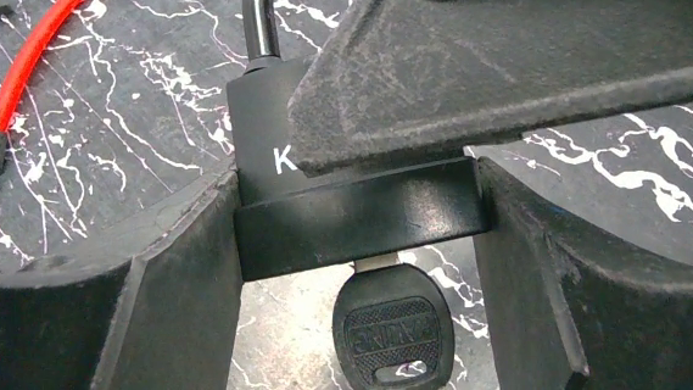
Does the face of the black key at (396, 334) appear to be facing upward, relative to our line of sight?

No

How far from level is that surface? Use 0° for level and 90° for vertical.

31°

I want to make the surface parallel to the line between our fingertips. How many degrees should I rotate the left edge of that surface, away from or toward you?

Turn it 4° toward me

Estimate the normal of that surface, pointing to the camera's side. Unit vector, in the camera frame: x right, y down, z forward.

x=-0.12, y=0.15, z=-0.98

